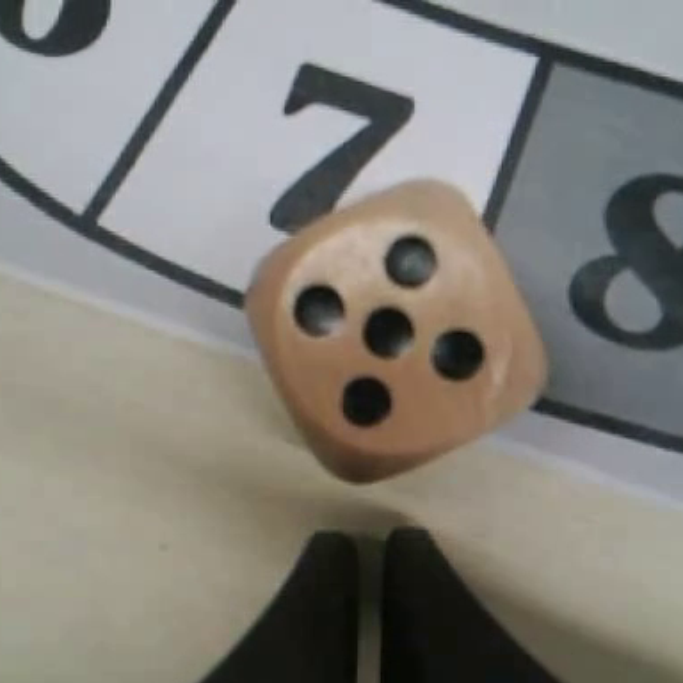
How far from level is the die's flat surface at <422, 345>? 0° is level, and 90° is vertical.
1°
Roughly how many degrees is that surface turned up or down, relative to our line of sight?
up by 1°
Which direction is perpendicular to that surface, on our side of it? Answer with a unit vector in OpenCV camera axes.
(-0.08, -0.02, -1.00)
